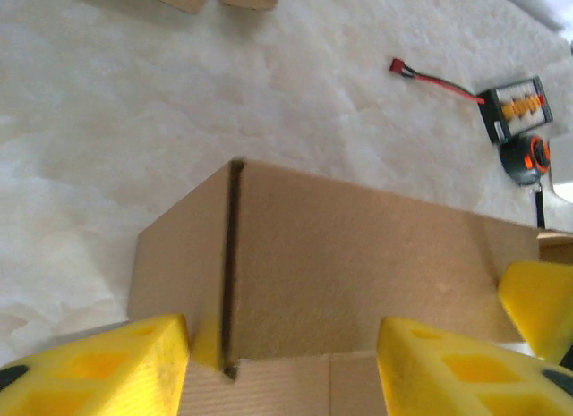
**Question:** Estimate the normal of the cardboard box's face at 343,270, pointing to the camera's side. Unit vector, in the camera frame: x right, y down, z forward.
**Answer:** [0.53, -0.24, -0.81]

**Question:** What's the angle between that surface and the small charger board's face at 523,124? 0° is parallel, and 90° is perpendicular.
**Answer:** 6 degrees

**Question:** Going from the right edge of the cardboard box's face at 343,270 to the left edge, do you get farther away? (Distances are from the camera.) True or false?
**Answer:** False

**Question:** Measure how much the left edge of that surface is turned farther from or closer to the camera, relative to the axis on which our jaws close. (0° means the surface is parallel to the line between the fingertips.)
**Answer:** 31 degrees closer to the camera

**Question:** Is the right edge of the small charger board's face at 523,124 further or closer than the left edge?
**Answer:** Further

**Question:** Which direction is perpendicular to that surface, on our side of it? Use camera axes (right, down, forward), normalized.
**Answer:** [0.50, -0.15, -0.85]

